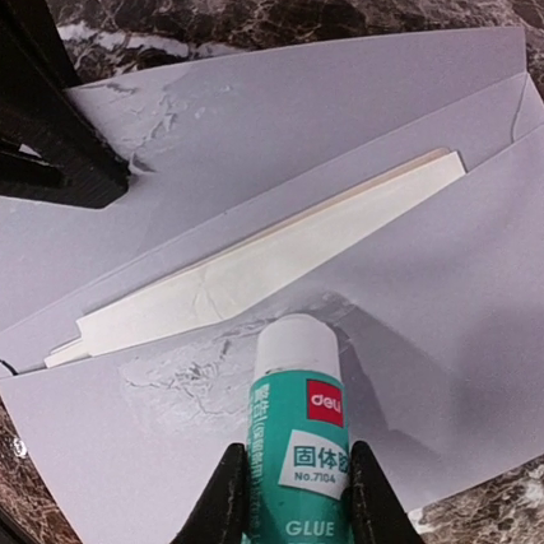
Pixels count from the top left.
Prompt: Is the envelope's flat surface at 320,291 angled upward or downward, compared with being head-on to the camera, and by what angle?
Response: 11 degrees down

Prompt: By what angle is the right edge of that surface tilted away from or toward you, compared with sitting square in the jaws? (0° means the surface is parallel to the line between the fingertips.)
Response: 8 degrees toward

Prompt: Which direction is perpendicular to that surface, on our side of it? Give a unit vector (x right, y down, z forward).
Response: (-0.19, 0.14, -0.97)

